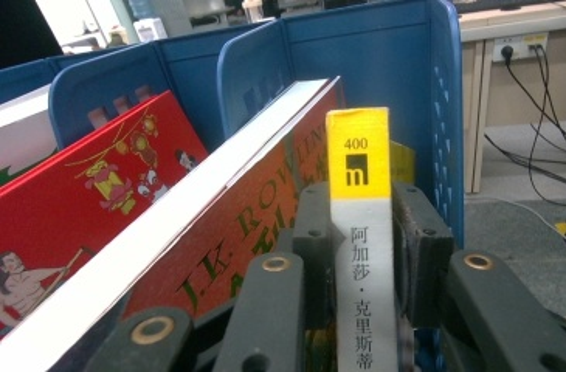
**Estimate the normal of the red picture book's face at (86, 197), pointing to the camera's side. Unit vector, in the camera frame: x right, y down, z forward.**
[0.89, -0.23, -0.39]

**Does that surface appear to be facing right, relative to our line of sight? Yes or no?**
Yes.

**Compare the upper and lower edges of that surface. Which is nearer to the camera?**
Lower.

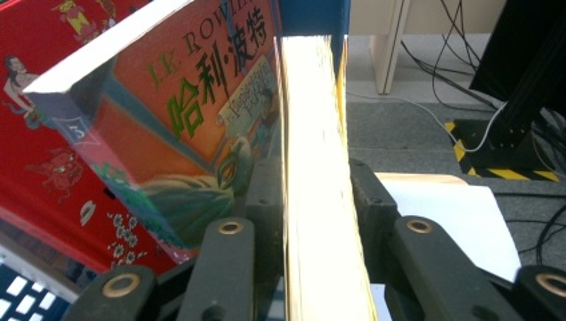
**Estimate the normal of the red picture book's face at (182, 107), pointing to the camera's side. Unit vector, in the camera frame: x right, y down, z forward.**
[0.95, 0.10, -0.31]

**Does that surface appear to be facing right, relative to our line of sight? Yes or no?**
Yes.

